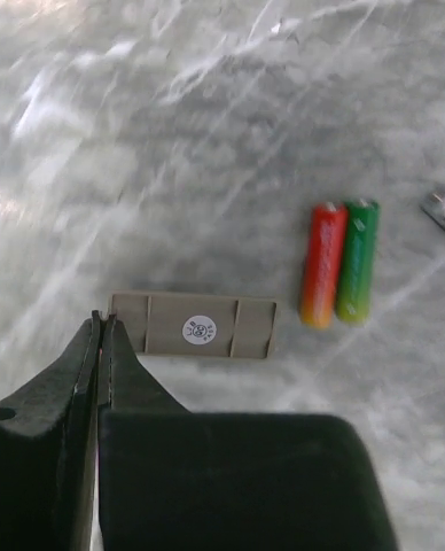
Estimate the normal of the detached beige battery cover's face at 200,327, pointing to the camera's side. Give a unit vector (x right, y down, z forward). x=0.22, y=0.30, z=-0.93
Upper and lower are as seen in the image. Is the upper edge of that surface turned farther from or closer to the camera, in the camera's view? closer
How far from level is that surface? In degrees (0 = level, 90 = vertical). 6°
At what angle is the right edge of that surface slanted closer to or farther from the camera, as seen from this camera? 11° farther
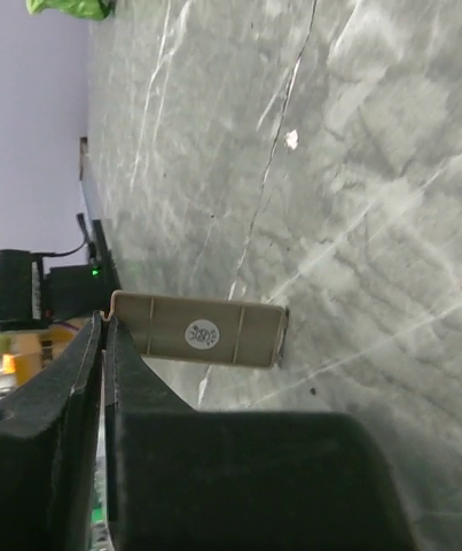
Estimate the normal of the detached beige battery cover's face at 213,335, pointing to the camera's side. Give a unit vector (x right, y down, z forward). x=0.09, y=0.31, z=-0.95
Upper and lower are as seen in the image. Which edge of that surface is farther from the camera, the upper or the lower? lower
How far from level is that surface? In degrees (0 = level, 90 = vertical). 72°
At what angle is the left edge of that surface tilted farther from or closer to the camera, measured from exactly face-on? 3° closer
